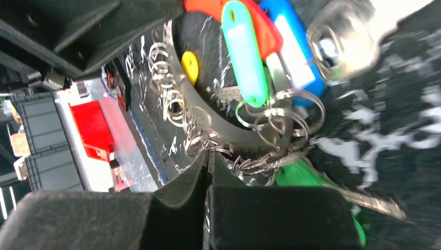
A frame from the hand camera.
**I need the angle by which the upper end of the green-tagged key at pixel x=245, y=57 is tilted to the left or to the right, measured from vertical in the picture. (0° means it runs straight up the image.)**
to the left by 14°

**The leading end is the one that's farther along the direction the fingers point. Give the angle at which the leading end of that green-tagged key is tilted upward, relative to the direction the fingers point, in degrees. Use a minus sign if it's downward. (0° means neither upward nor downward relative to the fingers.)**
51

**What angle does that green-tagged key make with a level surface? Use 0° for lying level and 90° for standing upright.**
2°

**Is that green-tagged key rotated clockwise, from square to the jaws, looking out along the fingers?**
no

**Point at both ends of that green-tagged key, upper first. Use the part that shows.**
x=231, y=0 and x=258, y=107

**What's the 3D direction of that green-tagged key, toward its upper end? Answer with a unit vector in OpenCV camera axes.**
(-0.27, -0.94, -0.18)

